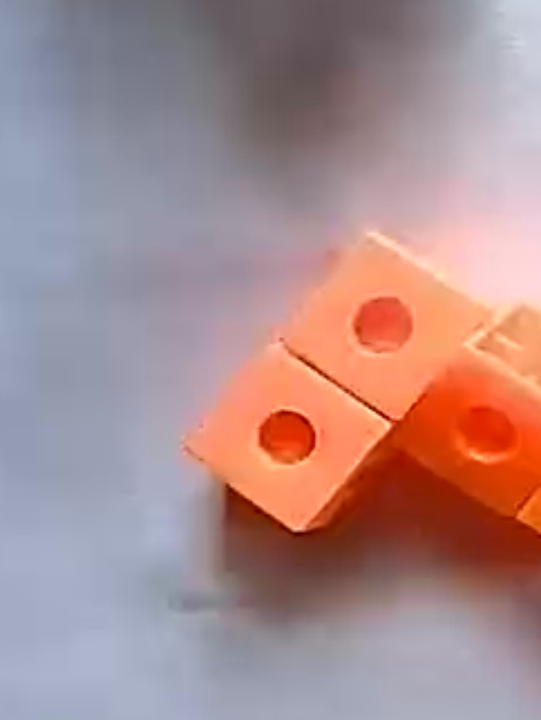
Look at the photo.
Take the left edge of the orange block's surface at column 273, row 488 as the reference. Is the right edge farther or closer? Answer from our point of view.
Closer.
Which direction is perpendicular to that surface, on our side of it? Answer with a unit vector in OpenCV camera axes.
(-0.29, -0.07, -0.96)
